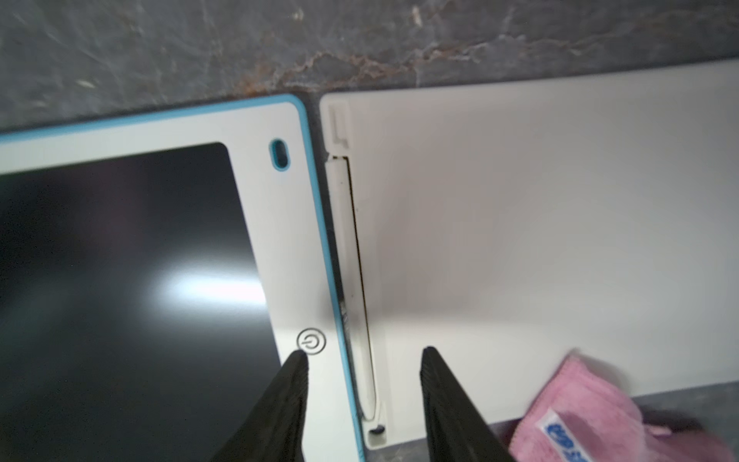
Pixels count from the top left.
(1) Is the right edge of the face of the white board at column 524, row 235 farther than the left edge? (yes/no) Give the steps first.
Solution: Normal (right, down, forward): [0.09, 0.28, -0.96]
Result: Yes.
